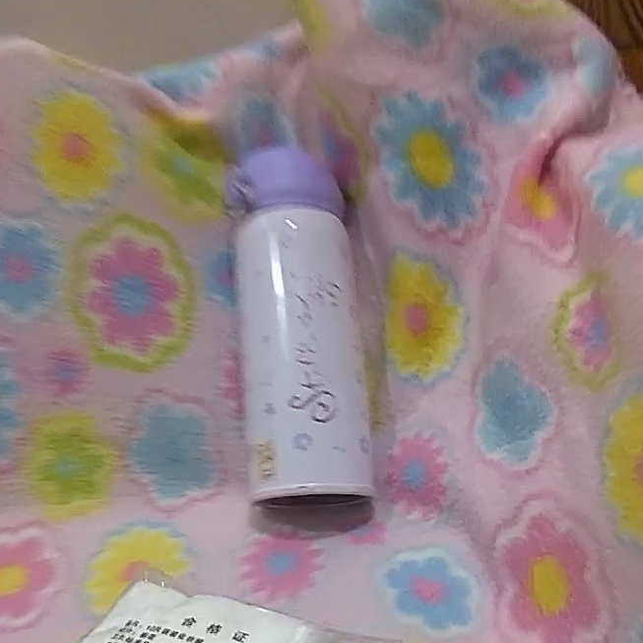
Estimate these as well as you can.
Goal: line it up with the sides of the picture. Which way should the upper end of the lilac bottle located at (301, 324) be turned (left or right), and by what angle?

turn it right by 3 degrees

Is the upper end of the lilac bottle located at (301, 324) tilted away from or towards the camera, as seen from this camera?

away from the camera

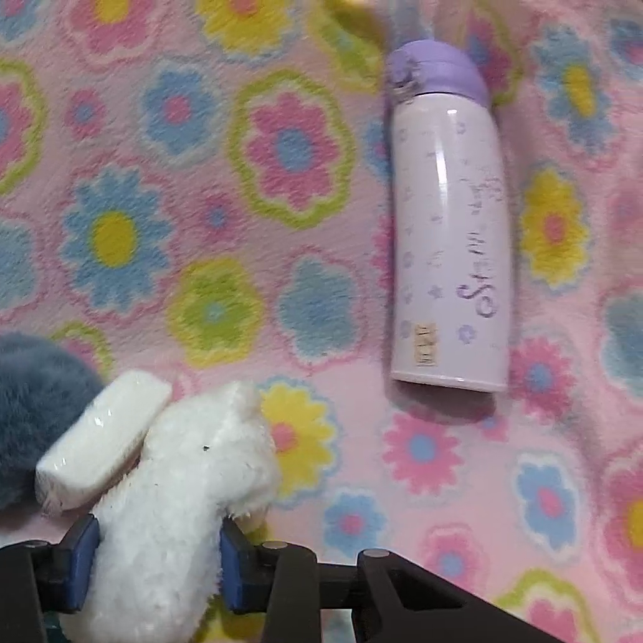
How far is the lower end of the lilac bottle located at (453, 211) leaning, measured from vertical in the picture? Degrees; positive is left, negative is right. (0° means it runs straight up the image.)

-3

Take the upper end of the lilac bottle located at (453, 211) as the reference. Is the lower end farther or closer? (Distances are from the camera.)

closer

